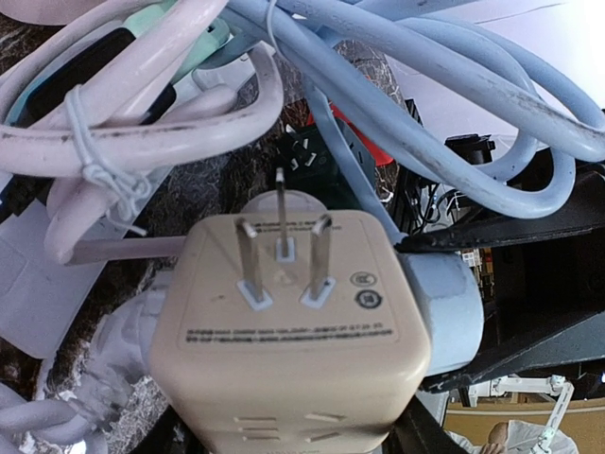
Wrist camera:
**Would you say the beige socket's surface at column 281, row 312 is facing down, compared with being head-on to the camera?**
No

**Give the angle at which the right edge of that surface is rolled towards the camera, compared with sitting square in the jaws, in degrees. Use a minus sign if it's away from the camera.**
-1

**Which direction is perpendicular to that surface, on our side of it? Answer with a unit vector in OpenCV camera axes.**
[0.01, -0.80, -0.60]

